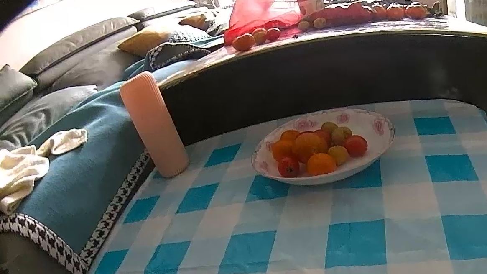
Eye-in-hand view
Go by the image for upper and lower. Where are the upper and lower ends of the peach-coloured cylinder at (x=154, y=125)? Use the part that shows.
(x=134, y=76) and (x=176, y=175)

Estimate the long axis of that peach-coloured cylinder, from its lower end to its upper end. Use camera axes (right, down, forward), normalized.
x=-0.28, y=-0.88, z=-0.38

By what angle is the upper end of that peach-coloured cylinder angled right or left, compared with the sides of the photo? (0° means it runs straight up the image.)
23 degrees left

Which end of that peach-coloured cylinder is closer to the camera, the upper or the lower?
upper

